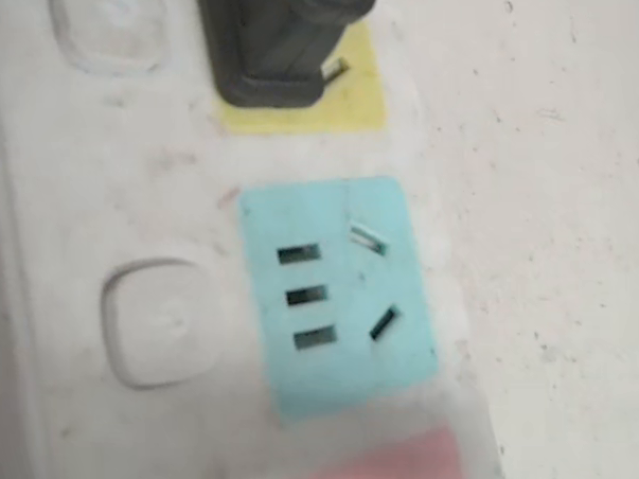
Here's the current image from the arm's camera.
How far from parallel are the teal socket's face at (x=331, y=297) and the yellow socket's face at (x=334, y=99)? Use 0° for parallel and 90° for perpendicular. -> 2°
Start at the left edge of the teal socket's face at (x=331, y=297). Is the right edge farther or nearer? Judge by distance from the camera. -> farther
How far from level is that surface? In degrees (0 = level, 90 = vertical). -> 1°
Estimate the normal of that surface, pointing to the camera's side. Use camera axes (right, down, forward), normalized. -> x=0.53, y=-0.20, z=-0.82
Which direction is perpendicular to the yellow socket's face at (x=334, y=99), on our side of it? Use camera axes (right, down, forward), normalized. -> x=0.54, y=-0.17, z=-0.82
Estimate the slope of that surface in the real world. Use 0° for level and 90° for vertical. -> 2°
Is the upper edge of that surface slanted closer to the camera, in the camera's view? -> no
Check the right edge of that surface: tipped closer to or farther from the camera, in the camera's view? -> farther
